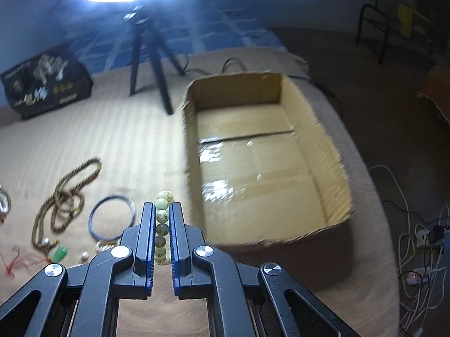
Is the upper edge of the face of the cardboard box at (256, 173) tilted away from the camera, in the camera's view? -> Yes
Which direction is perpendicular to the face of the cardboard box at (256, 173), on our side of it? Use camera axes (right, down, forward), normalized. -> [0.00, -0.58, -0.82]
